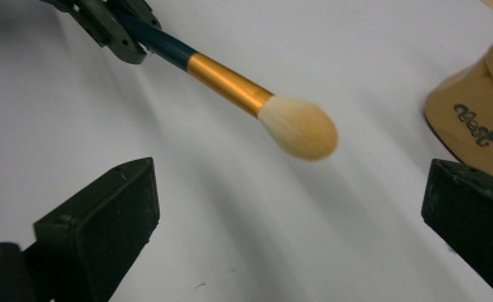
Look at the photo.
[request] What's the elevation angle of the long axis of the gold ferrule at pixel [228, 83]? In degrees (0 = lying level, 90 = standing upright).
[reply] 0 degrees
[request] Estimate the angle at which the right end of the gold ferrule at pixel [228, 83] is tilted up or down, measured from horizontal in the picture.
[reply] 32 degrees down
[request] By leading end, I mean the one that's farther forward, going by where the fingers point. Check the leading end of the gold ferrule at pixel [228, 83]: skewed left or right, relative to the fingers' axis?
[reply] Left
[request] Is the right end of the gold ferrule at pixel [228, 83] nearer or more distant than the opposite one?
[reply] Nearer
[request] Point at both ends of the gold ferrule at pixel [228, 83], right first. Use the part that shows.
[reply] [265, 106] and [189, 58]
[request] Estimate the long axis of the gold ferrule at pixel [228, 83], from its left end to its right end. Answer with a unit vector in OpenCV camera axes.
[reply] (0.80, 0.54, -0.26)
